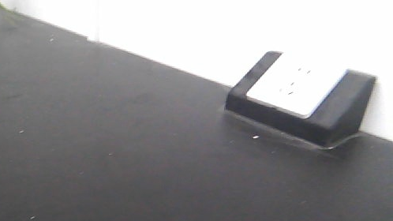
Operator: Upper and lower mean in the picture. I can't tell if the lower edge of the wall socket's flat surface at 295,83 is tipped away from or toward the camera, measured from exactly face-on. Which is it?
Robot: toward
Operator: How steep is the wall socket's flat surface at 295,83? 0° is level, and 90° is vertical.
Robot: 32°
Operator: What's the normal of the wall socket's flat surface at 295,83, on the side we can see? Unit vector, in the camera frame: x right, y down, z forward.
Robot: [-0.25, -0.68, -0.69]
